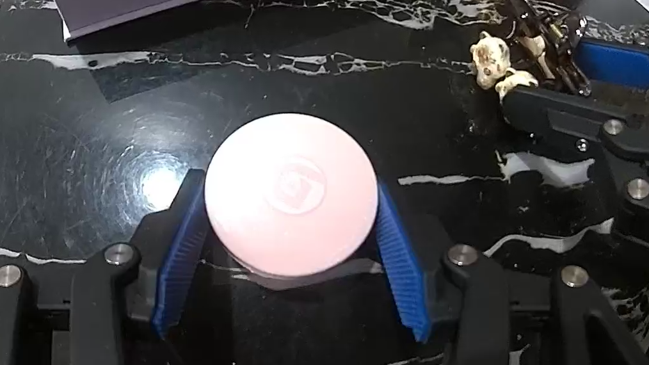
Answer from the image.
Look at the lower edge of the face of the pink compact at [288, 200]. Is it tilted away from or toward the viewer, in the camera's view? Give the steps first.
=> Normal (right, down, forward): x=0.14, y=-0.32, z=-0.94
Result: toward
